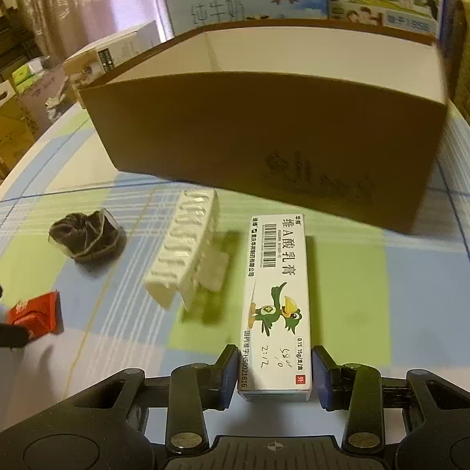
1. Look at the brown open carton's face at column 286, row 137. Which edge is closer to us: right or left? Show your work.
Normal (right, down, forward): [-0.47, 0.73, -0.50]
Result: right
